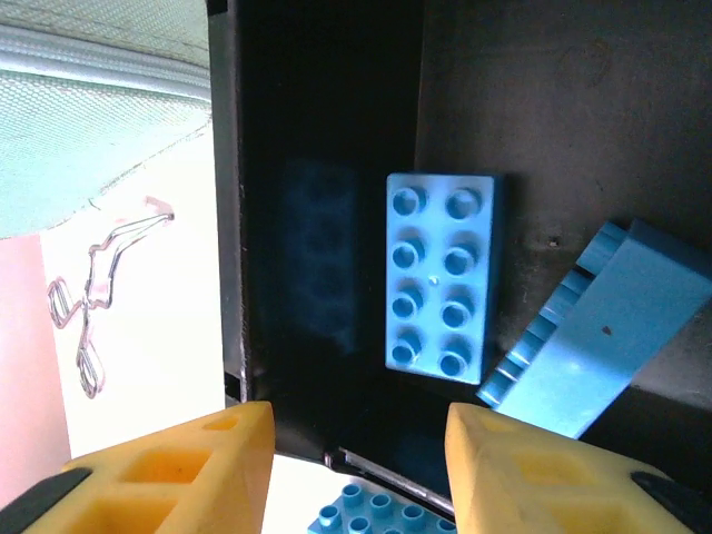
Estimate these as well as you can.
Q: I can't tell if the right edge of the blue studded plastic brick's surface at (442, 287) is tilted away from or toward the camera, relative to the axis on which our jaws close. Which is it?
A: toward
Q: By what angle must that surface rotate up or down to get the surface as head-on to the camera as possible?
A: turn it up by 16 deg
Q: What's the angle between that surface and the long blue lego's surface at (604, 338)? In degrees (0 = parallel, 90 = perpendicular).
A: 10 deg
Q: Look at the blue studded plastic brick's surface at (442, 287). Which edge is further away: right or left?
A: left
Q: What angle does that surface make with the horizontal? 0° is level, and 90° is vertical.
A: 9 deg
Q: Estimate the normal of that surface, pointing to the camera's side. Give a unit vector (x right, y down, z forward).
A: [-0.45, 0.22, -0.86]
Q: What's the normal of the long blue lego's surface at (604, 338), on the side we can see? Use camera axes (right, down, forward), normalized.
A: [-0.59, 0.15, -0.79]
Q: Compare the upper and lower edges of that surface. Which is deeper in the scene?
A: lower
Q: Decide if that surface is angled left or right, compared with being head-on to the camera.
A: left
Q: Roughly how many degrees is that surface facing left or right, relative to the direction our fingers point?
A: left by 37 deg
